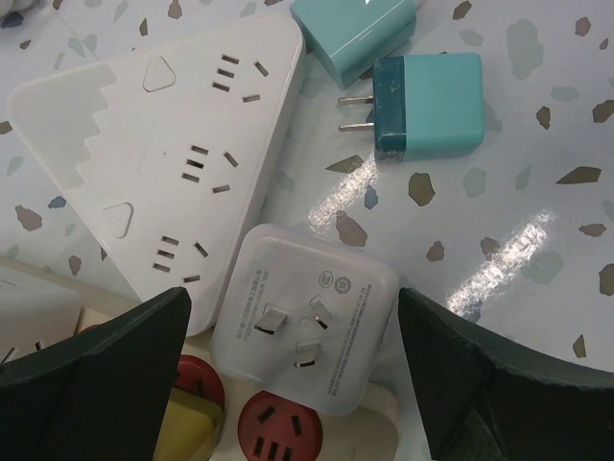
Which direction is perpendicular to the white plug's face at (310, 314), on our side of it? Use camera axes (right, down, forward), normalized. (-0.14, -0.03, -0.99)
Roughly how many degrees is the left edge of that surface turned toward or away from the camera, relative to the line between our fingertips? Away from the camera by 8°
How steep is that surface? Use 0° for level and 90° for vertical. 3°
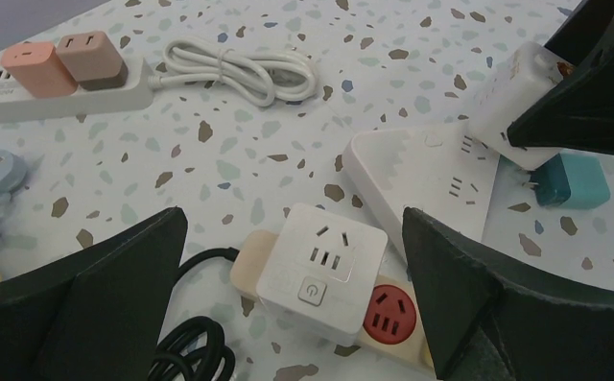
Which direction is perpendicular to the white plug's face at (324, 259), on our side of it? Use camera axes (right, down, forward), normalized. (-0.05, -0.44, -0.90)
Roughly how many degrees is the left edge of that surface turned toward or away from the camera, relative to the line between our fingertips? Away from the camera by 3°
